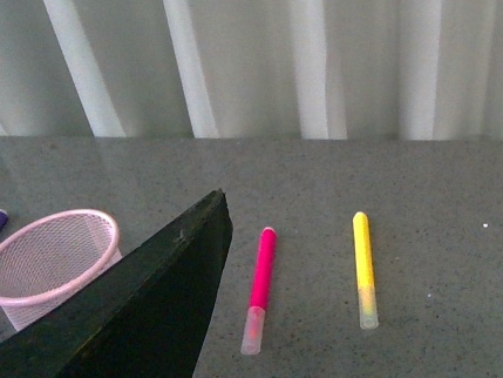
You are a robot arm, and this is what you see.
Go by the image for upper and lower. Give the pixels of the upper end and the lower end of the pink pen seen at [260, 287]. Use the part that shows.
[270, 227] and [249, 354]
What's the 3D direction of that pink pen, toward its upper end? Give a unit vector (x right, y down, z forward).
[0.14, -0.68, 0.72]
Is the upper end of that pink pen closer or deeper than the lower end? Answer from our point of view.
Deeper.
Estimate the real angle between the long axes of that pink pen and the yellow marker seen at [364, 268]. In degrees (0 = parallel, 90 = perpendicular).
4°.
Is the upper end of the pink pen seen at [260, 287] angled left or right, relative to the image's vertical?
Right.
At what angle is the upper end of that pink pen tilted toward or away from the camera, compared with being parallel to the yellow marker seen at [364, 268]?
Away from the camera by 3°.
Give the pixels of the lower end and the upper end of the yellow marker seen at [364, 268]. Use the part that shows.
[369, 329] and [359, 211]
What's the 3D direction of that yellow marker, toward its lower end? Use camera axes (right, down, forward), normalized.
[-0.10, 0.72, -0.68]
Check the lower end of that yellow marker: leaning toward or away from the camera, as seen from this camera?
Toward the camera.
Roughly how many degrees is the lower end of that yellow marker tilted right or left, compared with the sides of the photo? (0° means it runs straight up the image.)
Right by 5°.
